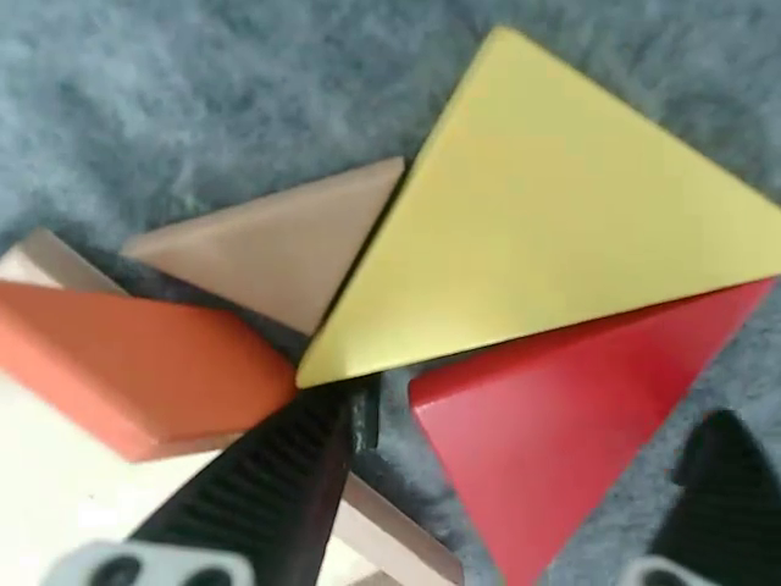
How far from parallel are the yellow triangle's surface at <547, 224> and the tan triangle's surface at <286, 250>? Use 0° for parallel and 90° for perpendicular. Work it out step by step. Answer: Normal (right, down, forward): (0.02, 0.50, -0.87)
Other normal: (0.03, 0.51, -0.86)
Result: 1°.
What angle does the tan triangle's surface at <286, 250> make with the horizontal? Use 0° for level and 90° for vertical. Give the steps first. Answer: Normal (right, down, forward): (0.03, 0.51, -0.86)
Up: (-0.02, 0.53, -0.85)
Result: 3°.
